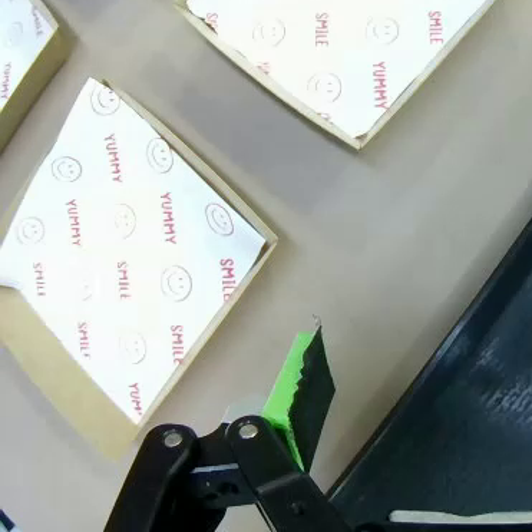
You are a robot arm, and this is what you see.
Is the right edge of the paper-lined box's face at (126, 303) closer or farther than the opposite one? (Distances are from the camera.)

closer

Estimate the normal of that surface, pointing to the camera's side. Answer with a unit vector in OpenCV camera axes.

x=-0.24, y=-0.02, z=-0.97

